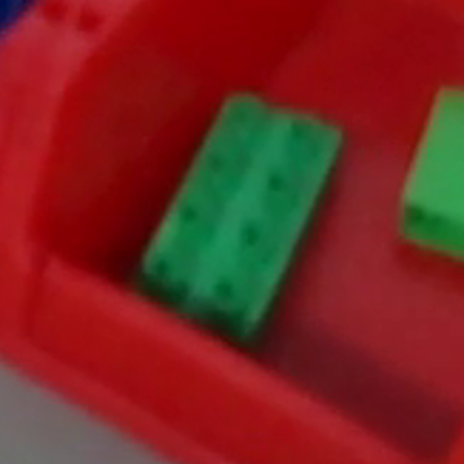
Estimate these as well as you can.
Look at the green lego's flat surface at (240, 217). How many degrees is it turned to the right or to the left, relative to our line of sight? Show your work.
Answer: Normal (right, down, forward): x=0.04, y=-0.51, z=-0.86
Result: right by 3 degrees
